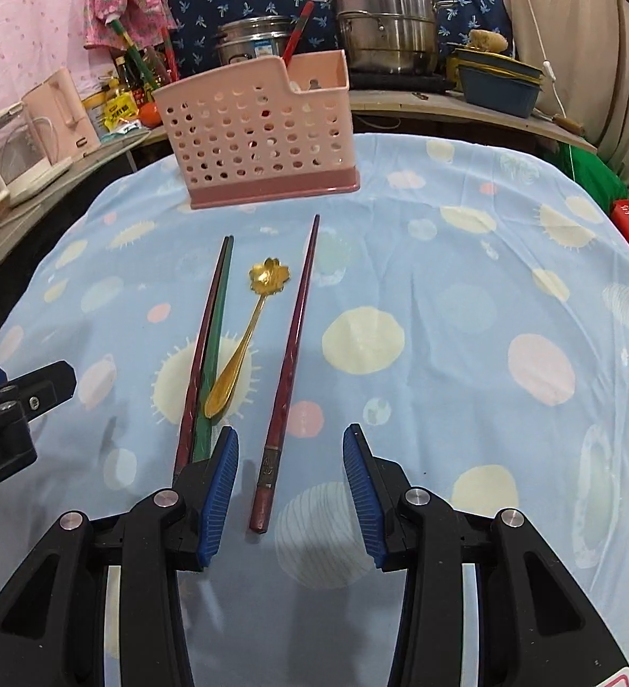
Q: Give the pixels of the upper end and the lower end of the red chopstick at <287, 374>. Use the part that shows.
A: <317, 214> and <257, 533>
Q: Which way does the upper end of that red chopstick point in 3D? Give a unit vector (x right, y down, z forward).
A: (0.11, -0.78, 0.61)
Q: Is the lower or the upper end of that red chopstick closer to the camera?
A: lower
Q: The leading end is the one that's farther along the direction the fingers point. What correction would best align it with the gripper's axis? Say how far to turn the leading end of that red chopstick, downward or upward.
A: turn it down by 40 deg
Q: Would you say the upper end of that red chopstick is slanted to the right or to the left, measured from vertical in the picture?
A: right
